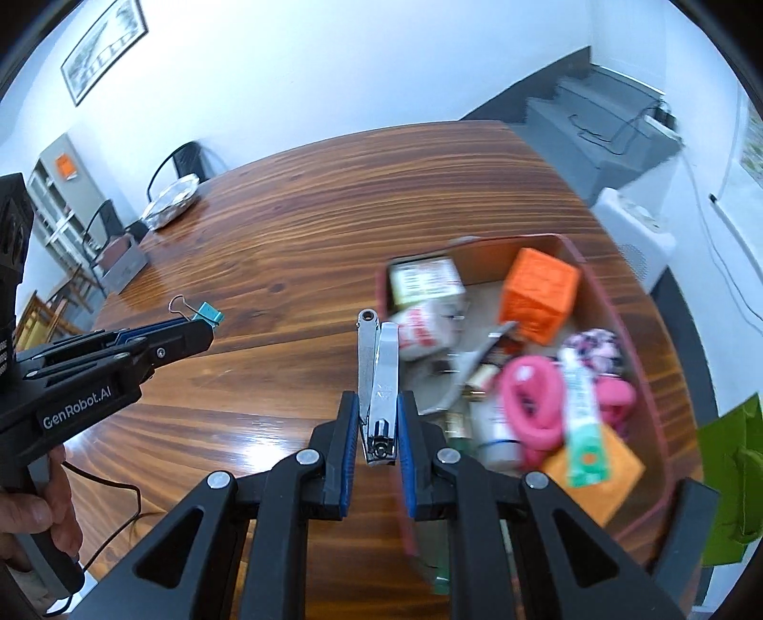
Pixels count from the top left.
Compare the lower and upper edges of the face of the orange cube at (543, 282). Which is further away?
Upper
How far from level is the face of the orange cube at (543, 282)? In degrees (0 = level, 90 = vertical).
3°
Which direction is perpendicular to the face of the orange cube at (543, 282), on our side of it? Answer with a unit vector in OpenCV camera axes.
[-0.18, -0.55, -0.81]
